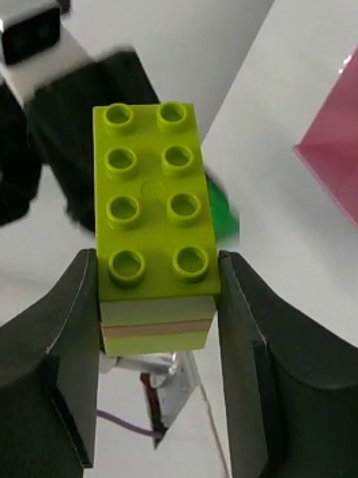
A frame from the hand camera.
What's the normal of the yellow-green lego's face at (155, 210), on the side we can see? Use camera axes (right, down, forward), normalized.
[0.02, -0.51, -0.86]
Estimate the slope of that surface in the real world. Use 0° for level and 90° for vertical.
63°
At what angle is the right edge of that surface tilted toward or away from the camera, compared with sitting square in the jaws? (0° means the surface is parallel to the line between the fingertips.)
0°
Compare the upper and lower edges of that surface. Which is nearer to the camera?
The lower edge
